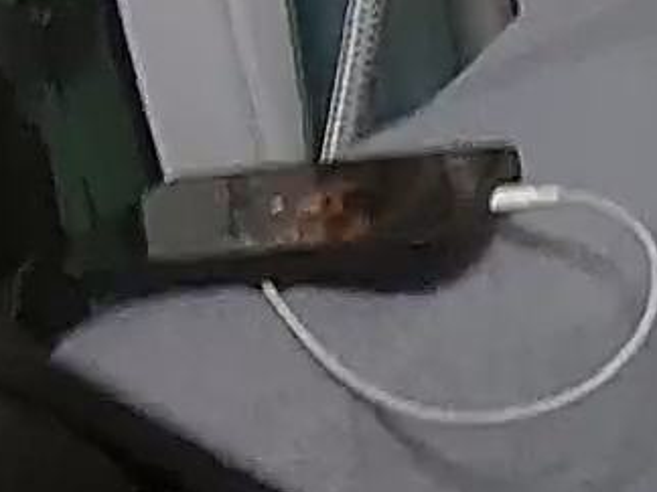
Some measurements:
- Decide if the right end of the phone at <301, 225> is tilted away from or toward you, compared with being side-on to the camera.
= toward
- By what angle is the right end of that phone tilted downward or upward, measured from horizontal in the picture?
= 5 degrees up
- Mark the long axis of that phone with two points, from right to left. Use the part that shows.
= <521, 208> and <84, 249>
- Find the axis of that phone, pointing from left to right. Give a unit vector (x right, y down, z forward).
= x=0.88, y=-0.04, z=-0.48
